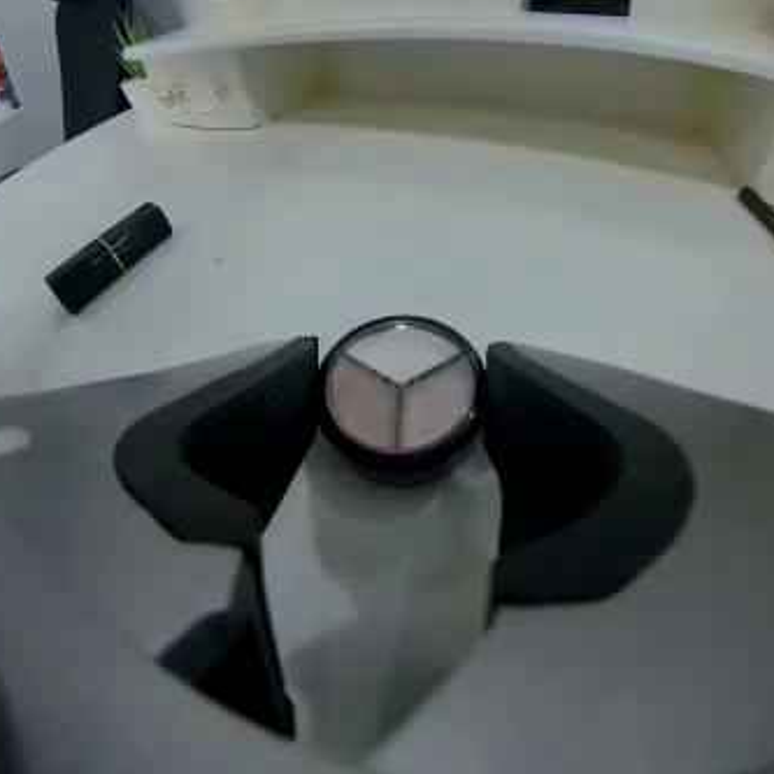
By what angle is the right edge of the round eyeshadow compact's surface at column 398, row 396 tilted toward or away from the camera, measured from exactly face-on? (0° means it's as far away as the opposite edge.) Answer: Toward the camera by 3 degrees.
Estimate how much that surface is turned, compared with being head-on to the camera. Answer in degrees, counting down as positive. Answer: -12
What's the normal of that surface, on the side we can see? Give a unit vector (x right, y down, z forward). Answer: [-0.07, -0.24, -0.97]
